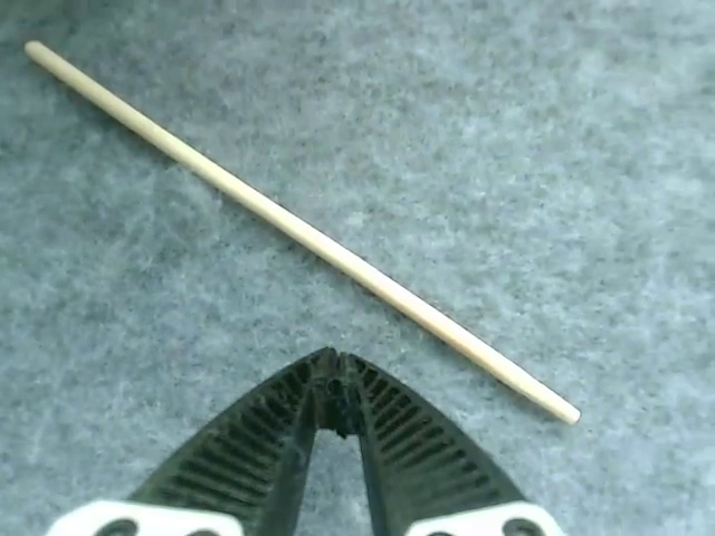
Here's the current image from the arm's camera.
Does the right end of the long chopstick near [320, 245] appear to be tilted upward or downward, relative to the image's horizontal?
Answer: Down.
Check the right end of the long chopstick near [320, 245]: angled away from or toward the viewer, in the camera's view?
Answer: Toward.
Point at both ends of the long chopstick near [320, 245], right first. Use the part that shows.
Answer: [579, 418] and [24, 47]
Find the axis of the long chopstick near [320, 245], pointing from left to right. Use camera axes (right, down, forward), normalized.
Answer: x=0.82, y=0.55, z=-0.14
